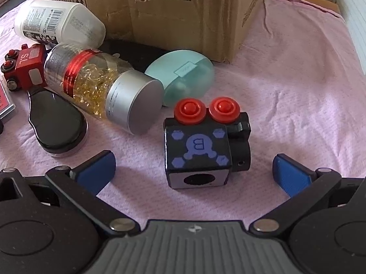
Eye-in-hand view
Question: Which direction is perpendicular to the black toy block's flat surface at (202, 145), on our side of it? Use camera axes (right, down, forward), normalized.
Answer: x=-0.05, y=-0.54, z=-0.84

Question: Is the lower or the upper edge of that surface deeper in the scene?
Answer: upper

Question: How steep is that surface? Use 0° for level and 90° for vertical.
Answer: 3°

